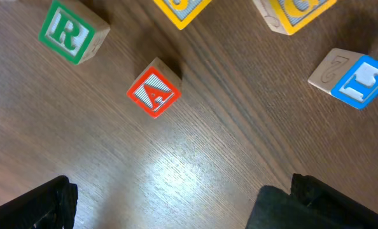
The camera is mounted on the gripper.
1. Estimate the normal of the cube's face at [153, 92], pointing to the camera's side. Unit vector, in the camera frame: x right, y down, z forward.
(0.03, 0.44, -0.90)
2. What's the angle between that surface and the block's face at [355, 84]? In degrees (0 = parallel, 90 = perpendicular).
1°
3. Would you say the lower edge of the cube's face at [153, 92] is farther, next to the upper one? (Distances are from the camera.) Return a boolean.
true
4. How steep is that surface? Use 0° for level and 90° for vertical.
1°
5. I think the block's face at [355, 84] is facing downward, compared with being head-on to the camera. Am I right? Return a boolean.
true
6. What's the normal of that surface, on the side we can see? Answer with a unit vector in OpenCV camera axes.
(0.02, 0.45, -0.89)
